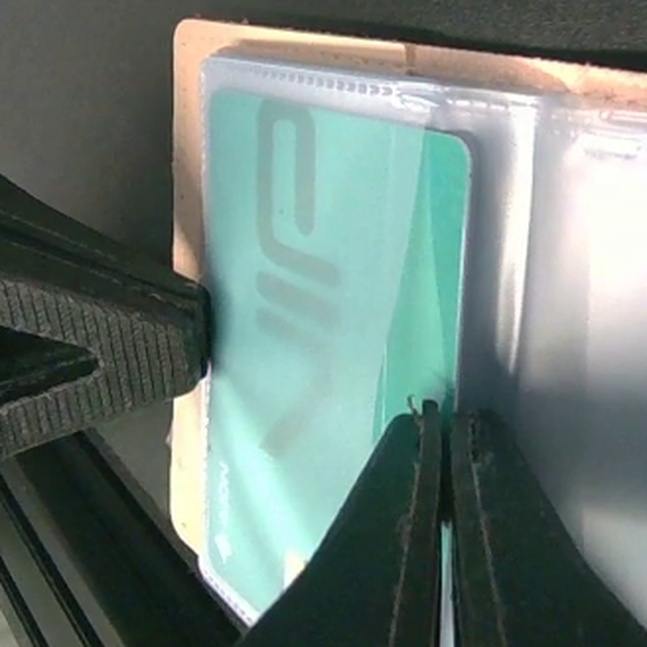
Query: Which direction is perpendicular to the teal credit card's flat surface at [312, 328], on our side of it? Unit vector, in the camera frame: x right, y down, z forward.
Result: [-0.80, 0.19, -0.57]
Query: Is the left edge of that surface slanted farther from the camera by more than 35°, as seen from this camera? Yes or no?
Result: yes
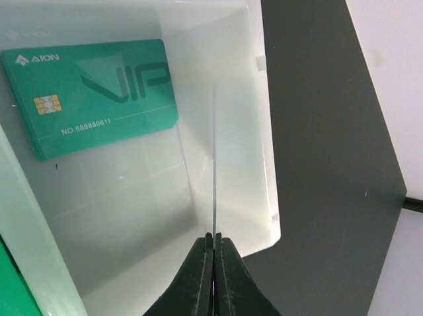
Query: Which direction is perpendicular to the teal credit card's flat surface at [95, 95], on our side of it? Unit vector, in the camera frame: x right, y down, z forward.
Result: [0.65, 0.16, -0.74]
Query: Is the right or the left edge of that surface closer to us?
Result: left
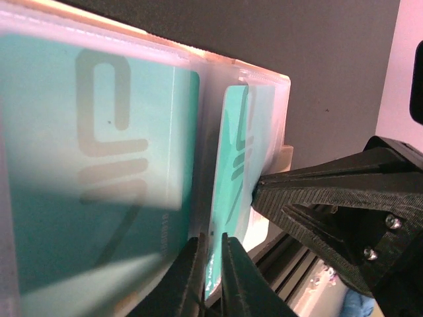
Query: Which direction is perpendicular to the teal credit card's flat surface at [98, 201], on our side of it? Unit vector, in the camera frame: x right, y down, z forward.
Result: [0.78, 0.20, -0.60]
